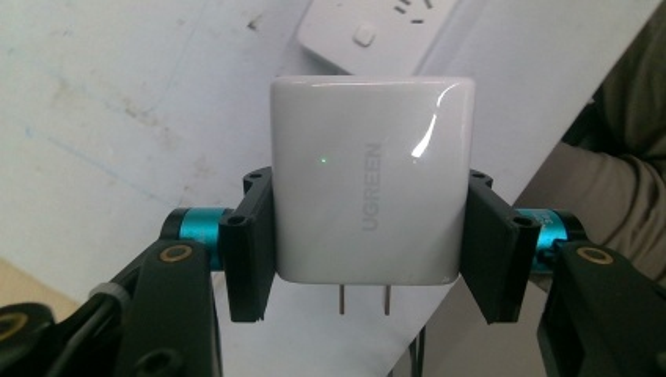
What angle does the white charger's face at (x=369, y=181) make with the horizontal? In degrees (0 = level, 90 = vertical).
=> 2°
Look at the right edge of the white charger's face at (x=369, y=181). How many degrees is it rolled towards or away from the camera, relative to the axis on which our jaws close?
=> 3° towards
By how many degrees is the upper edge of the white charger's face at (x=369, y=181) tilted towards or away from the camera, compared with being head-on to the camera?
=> 11° towards
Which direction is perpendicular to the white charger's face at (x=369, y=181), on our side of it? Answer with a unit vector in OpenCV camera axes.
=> x=-0.05, y=0.21, z=-0.98
